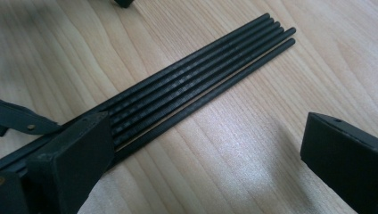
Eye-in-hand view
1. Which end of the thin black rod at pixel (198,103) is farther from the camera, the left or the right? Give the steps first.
Ends: right (294,40); left (107,163)
Axis, left to right (right, down, forward): [0.82, -0.54, 0.19]
Result: Right
